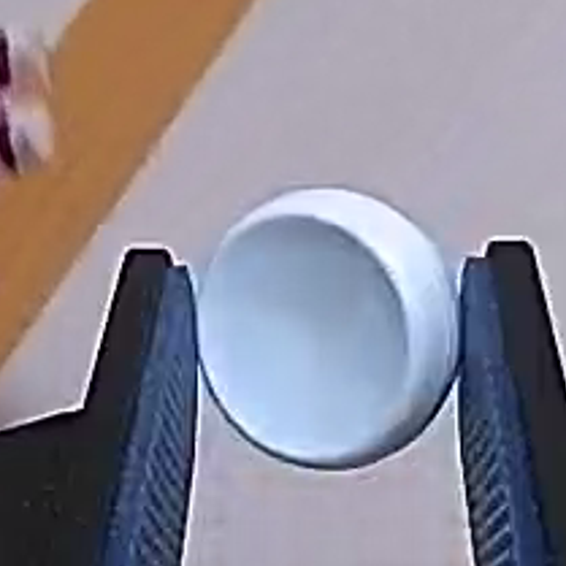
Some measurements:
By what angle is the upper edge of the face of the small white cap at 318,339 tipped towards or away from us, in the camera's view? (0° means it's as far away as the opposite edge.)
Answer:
4 degrees towards
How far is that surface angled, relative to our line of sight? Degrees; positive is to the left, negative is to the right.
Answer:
27
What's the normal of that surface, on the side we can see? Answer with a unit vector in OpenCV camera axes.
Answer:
[-0.47, 0.02, -0.88]
